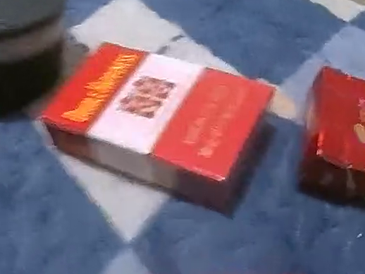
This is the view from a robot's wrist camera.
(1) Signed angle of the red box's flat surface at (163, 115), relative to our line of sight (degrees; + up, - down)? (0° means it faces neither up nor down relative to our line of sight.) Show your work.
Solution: Normal (right, down, forward): x=-0.08, y=-0.61, z=-0.79
Result: 40
